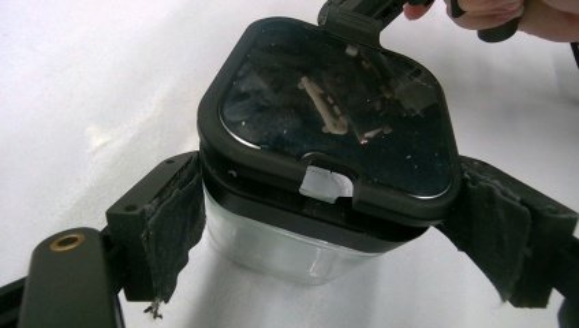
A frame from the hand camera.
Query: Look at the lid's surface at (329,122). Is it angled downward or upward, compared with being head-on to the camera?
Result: Up
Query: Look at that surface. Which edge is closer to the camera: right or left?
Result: Left
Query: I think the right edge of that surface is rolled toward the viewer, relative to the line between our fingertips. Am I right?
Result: No
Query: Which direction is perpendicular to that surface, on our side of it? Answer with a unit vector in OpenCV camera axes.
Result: (0.17, -0.51, -0.84)
